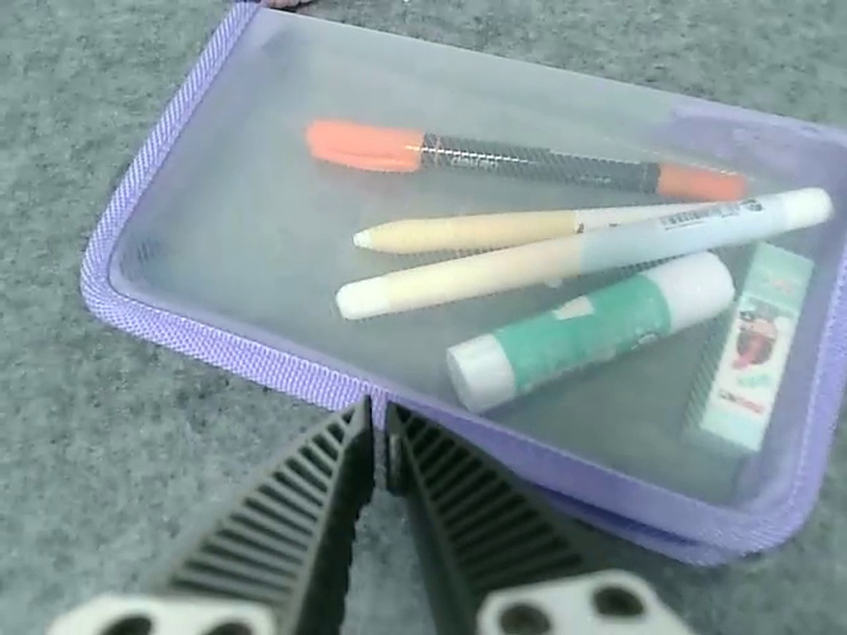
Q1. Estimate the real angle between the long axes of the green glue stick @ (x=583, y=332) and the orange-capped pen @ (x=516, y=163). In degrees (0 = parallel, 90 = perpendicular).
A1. 31°

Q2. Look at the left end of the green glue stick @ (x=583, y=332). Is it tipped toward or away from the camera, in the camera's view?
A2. Toward

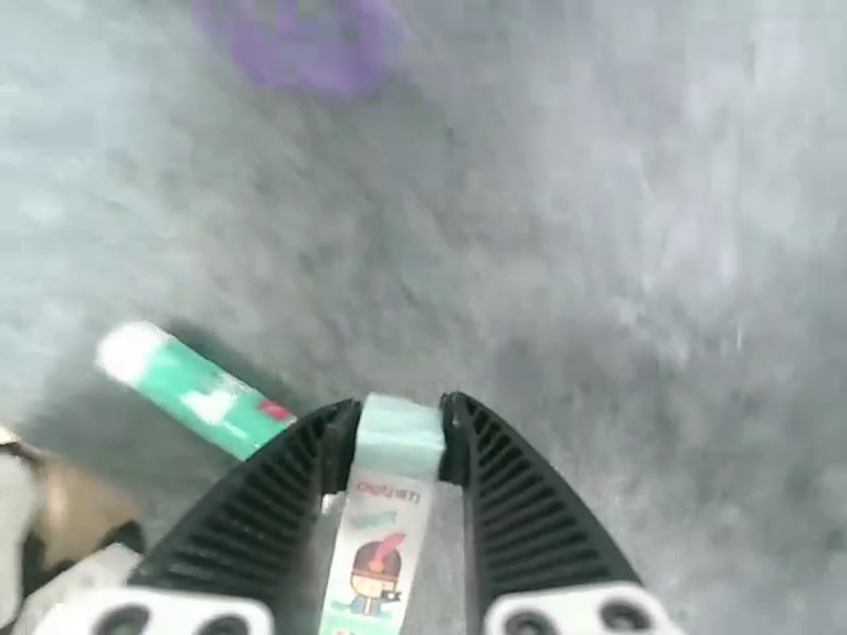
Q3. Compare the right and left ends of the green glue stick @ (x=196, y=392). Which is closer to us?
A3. Right

